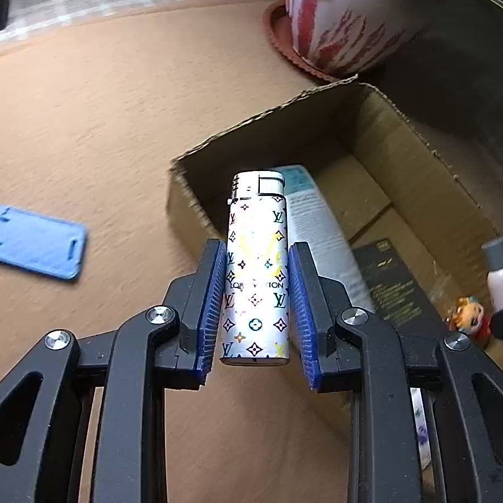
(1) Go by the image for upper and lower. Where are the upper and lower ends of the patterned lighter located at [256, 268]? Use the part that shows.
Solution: [262, 170] and [250, 366]
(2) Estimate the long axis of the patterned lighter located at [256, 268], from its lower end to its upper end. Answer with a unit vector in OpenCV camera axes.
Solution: [0.06, -0.93, 0.37]
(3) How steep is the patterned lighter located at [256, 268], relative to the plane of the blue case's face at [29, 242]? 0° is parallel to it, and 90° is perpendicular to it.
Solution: 3 degrees.
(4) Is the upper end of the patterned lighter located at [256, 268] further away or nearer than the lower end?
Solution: Further away.
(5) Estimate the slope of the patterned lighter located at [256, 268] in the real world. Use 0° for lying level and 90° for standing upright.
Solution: 2 degrees.
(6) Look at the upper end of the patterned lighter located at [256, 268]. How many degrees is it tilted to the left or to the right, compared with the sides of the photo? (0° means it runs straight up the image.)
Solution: To the right by 3 degrees.
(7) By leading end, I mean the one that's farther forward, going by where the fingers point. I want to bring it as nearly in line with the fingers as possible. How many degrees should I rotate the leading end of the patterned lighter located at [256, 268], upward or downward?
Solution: Turn it downward by 38 degrees.
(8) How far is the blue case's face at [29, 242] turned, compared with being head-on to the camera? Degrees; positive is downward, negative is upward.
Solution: -20
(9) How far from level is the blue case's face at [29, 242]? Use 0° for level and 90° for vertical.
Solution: 1 degree.
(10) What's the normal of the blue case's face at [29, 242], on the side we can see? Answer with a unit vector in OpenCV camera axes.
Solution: [0.25, -0.30, -0.92]
